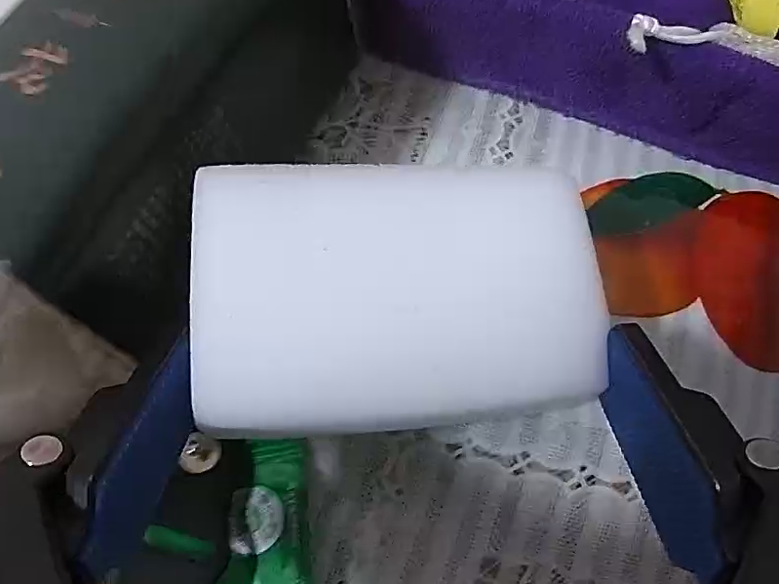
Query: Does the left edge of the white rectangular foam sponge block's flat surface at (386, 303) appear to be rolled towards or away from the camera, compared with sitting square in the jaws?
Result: Towards.
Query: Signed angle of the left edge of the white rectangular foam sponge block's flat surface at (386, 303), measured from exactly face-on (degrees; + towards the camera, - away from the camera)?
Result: 7
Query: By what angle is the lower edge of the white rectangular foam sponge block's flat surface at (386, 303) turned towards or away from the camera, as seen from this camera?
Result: 16° towards.
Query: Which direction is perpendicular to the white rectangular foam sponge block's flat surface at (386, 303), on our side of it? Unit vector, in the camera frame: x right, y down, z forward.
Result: x=0.13, y=-0.29, z=-0.95
